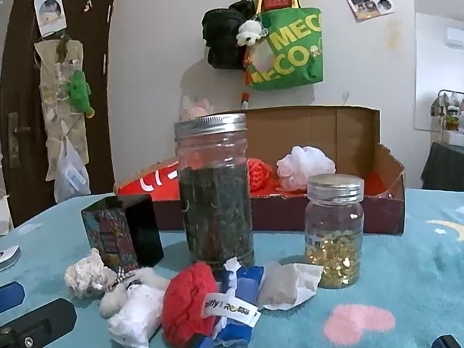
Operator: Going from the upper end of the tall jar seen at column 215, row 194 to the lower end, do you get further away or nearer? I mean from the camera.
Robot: further away
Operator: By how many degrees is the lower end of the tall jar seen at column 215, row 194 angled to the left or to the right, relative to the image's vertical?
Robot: 5° to the right
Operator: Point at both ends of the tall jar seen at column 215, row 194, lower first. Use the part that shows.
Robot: column 225, row 273 and column 211, row 115
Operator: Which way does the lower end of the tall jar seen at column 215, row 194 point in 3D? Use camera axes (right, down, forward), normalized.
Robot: [0.08, 0.98, 0.16]
